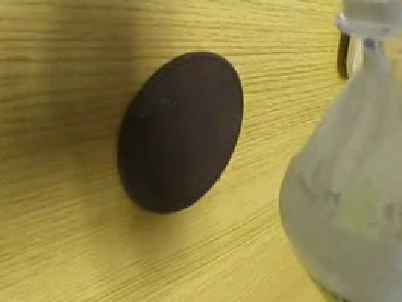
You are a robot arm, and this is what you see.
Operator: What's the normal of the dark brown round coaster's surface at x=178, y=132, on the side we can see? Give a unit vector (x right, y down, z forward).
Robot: [0.68, 0.35, -0.64]
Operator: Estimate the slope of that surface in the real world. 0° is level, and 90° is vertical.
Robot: 0 degrees
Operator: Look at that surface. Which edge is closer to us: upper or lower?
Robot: upper
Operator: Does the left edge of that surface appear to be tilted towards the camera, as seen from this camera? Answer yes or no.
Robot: yes
